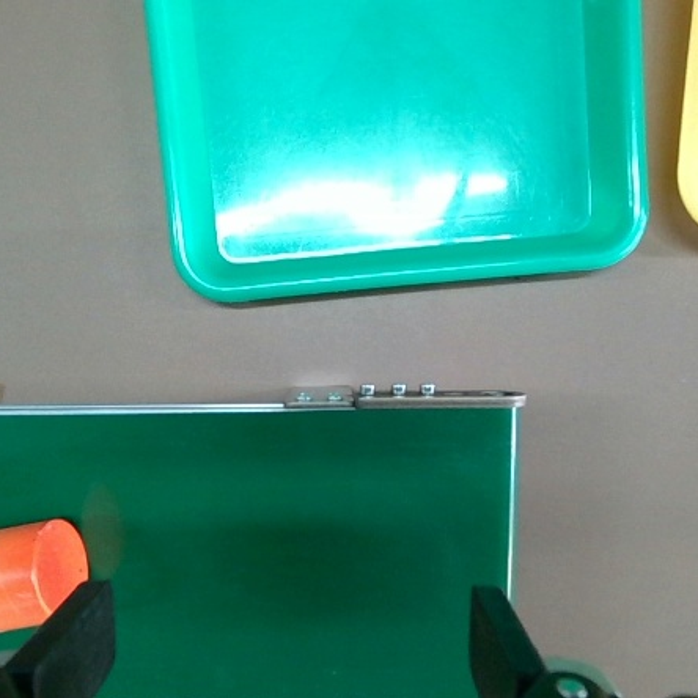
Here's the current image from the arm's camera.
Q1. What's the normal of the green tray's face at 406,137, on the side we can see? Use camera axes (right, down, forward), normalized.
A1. x=-0.02, y=0.06, z=-1.00

